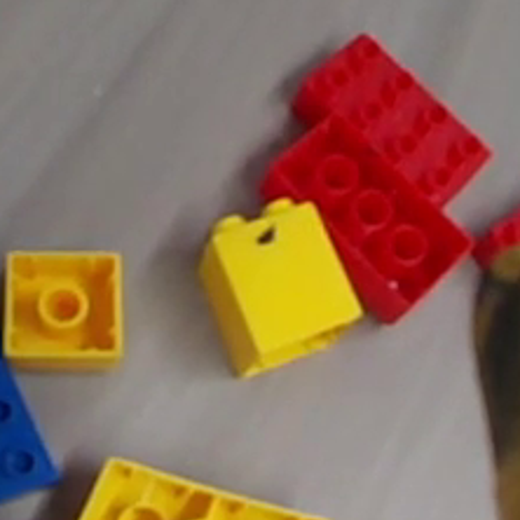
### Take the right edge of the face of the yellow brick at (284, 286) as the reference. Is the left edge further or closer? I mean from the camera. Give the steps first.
Normal (right, down, forward): [0.20, -0.30, -0.93]
Result: closer

